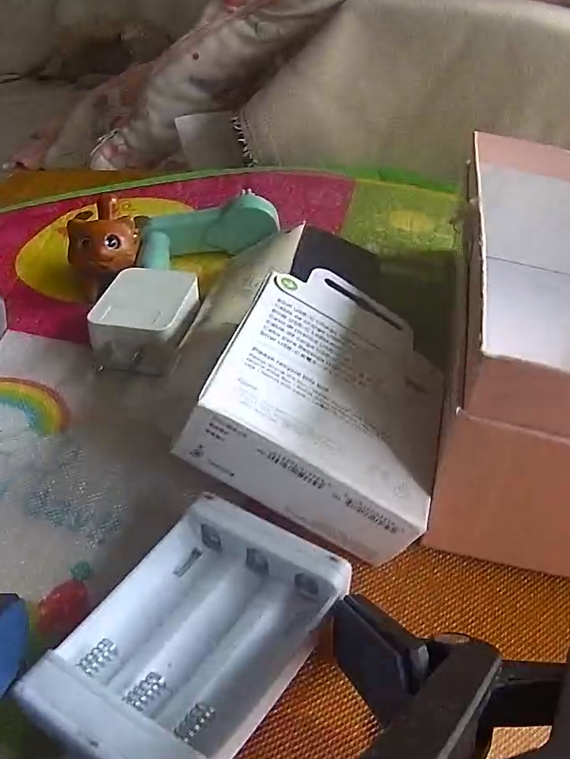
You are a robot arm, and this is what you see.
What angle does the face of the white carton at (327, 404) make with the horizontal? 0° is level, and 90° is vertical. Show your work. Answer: Normal (right, down, forward): x=0.33, y=-0.65, z=-0.68
Up: x=0.04, y=-0.79, z=-0.62
Result: 19°
